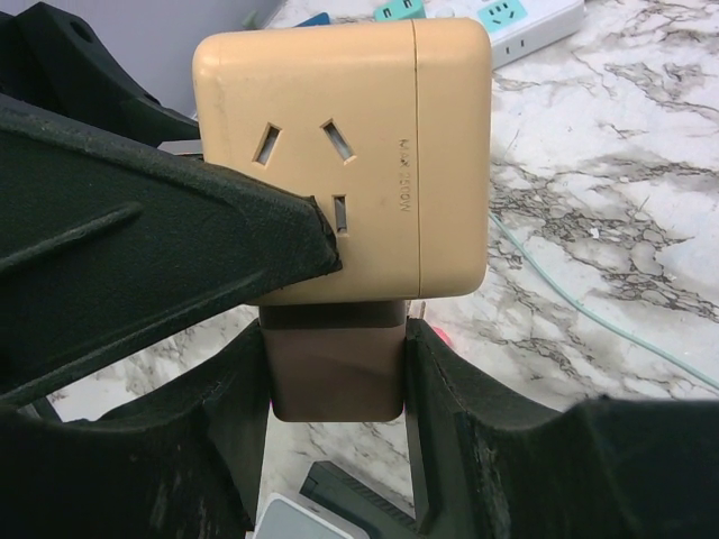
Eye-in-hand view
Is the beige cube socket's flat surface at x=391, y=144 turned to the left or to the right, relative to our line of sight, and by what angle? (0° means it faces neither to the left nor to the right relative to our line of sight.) right by 4°
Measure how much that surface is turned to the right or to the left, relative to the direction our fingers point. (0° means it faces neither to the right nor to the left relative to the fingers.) right by 1°
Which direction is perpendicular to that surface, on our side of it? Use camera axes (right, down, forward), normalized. (0.00, 0.30, -0.96)
